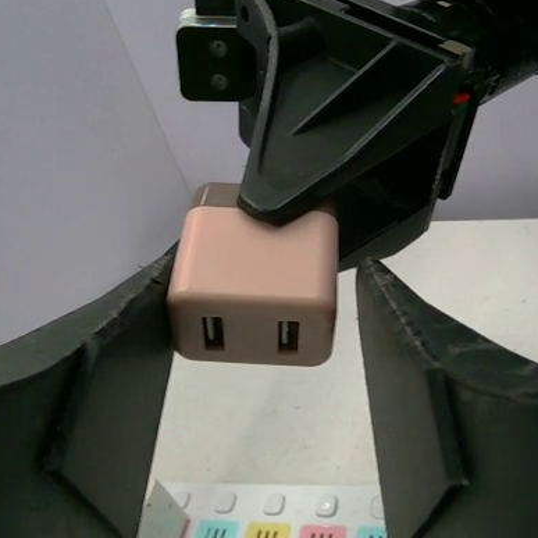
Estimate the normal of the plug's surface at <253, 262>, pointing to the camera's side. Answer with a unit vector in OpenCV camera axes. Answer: x=-0.01, y=-0.61, z=-0.79
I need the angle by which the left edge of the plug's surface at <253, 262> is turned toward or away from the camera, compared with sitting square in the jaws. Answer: 1° toward the camera
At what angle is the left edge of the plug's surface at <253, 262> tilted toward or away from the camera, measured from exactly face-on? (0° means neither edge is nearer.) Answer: 2° away from the camera
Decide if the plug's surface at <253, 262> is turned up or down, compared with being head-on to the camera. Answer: up
